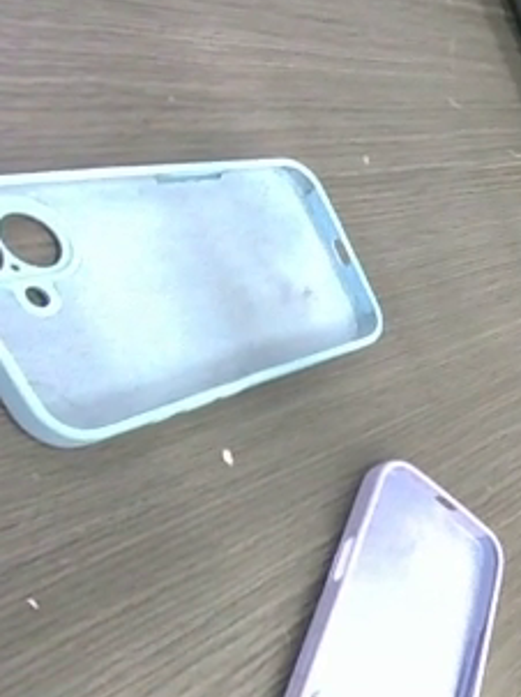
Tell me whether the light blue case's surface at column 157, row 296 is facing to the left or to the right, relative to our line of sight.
Right.
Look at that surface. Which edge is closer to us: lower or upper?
Lower.
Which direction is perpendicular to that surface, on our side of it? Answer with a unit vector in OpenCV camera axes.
(0.60, -0.35, -0.72)
